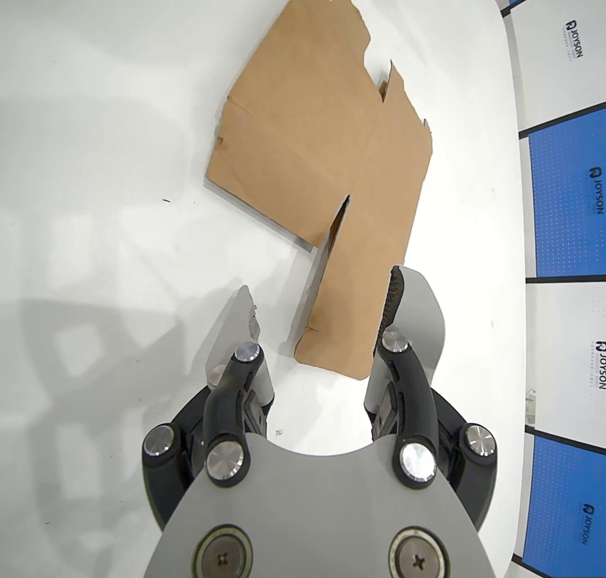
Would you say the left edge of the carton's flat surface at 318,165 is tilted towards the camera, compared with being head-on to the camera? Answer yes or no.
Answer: yes
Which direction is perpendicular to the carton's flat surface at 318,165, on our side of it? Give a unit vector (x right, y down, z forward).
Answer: x=0.52, y=0.04, z=-0.85
